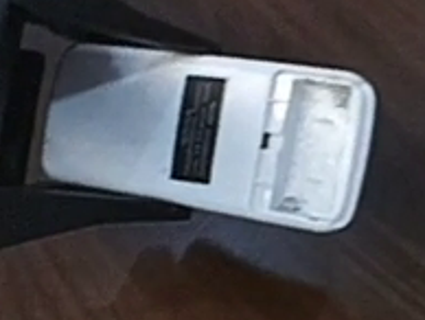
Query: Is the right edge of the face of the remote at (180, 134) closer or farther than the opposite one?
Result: Closer.
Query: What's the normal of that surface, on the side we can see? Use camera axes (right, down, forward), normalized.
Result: [-0.41, -0.06, -0.91]
